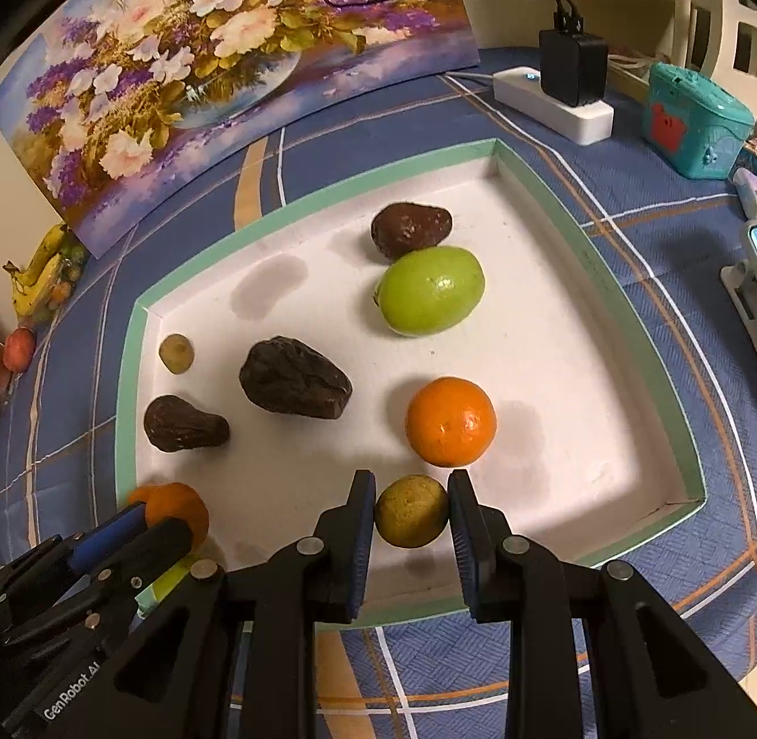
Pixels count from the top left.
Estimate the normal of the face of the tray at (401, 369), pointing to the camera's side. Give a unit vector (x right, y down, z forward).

x=-0.29, y=-0.36, z=-0.89

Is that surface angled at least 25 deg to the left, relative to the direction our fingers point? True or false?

false

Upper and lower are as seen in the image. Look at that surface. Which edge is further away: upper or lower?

upper

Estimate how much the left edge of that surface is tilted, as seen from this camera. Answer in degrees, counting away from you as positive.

14

